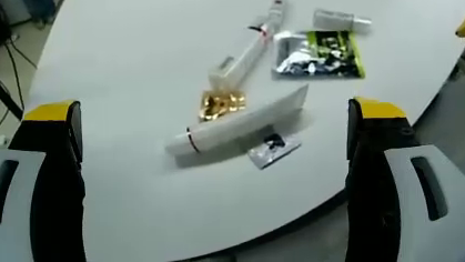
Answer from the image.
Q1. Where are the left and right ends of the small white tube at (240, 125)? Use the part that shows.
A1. (166, 148) and (310, 93)

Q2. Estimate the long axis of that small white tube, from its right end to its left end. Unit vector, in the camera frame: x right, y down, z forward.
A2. x=-0.93, y=0.36, z=-0.10

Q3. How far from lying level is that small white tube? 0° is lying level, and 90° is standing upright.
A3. 1°.

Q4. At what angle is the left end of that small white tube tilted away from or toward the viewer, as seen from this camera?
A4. 9° toward the viewer.

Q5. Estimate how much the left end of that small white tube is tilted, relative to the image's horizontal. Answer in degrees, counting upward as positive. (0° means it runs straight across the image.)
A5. -21

